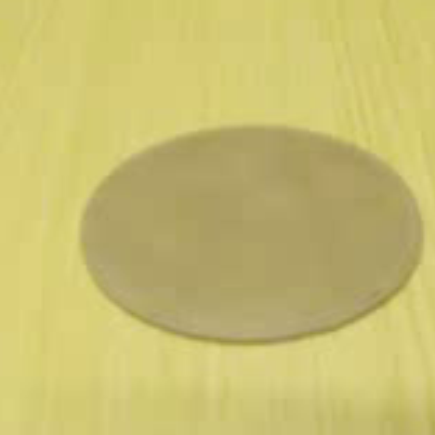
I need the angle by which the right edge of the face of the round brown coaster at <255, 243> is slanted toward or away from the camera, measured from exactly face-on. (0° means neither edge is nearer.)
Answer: 0°
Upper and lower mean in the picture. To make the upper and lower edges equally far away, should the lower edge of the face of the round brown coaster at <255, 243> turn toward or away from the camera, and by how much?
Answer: turn it 44° away from the camera
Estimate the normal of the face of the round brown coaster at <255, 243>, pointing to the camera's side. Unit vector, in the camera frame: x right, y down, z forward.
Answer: [-0.03, -0.72, -0.69]
